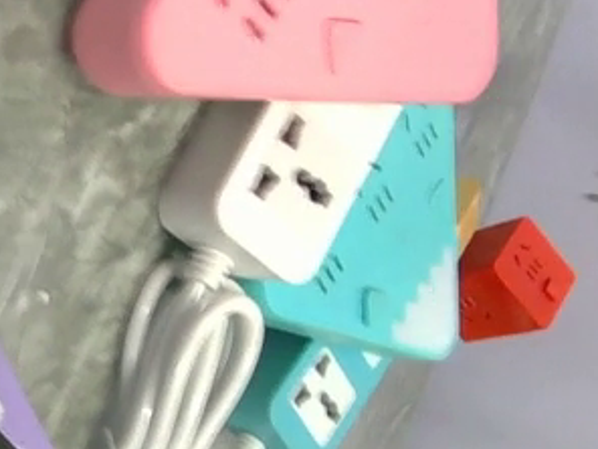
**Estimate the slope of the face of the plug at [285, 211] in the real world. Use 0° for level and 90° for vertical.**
27 degrees

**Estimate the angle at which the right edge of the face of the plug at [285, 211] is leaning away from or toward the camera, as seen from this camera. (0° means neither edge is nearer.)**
44 degrees away from the camera

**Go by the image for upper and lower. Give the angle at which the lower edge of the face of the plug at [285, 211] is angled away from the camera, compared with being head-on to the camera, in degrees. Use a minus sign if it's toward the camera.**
5

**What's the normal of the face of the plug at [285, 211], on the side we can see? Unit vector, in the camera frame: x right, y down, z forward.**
[0.70, 0.08, -0.71]

